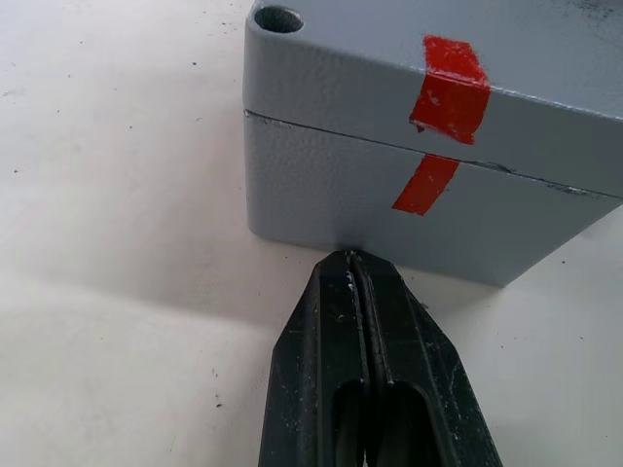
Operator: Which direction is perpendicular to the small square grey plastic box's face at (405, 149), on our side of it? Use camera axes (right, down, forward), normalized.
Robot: x=-0.11, y=0.78, z=-0.61
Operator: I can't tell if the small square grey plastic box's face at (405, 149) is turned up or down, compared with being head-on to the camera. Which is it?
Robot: down
